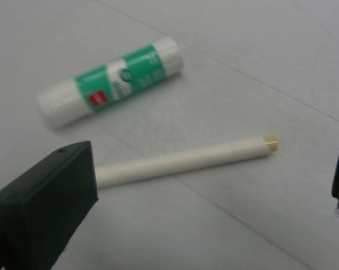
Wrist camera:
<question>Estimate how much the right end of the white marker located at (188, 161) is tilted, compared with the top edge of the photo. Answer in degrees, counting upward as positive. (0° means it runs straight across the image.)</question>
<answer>11</answer>
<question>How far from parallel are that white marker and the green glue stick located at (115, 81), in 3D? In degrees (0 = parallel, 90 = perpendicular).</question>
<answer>17°</answer>
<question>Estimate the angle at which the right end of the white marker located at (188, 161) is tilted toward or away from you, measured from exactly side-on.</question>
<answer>toward me by 2°</answer>
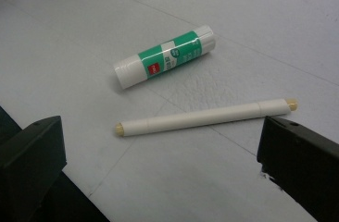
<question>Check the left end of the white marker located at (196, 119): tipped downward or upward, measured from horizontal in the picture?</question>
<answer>downward</answer>
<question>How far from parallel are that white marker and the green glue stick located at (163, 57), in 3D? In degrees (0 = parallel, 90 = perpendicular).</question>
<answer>16°</answer>
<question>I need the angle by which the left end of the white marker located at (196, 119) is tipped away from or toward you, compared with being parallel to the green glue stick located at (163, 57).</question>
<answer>away from me by 6°</answer>
